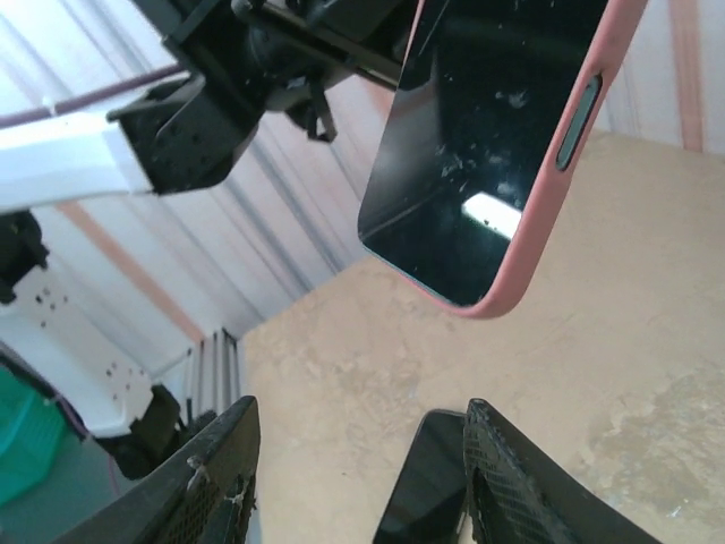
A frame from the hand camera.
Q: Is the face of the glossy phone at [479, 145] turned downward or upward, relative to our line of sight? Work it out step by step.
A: Normal (right, down, forward): x=-0.83, y=-0.10, z=-0.56
Result: Upward.
